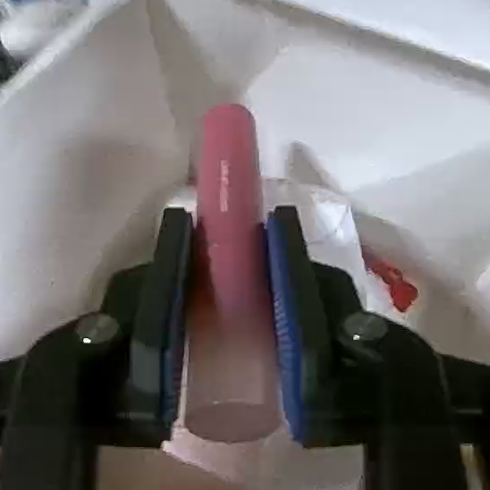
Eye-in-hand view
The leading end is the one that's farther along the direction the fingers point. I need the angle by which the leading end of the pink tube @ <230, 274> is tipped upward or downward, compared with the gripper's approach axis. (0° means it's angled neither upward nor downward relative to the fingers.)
27° upward.
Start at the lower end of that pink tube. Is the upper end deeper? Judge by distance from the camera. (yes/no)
Yes.
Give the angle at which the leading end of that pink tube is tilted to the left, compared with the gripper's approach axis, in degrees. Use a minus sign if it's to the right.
1
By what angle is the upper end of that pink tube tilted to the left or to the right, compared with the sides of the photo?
1° to the left.
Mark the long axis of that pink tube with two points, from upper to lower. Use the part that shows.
<228, 105> and <232, 442>
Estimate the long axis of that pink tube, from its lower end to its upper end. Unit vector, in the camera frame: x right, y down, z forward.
x=-0.03, y=-0.85, z=0.52
